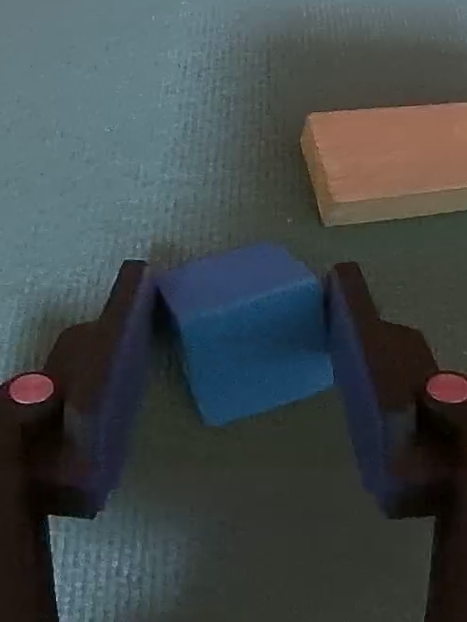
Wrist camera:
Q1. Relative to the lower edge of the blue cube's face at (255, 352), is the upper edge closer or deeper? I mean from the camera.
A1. Closer

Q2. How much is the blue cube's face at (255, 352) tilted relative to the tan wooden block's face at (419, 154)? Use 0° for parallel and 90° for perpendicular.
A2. 46 deg

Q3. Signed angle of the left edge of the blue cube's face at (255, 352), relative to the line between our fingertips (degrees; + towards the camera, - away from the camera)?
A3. 13

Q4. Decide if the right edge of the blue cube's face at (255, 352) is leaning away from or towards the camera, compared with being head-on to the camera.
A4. Away

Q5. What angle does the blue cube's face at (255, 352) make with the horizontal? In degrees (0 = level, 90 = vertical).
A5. 47 deg

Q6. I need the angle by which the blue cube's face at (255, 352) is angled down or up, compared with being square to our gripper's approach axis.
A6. Up by 7 deg

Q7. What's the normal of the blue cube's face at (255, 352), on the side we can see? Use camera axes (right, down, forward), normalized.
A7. [0.21, 0.44, -0.87]

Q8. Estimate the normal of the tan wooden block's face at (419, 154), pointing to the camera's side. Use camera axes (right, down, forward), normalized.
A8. [0.06, -0.32, -0.94]

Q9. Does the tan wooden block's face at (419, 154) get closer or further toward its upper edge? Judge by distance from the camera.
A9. Further

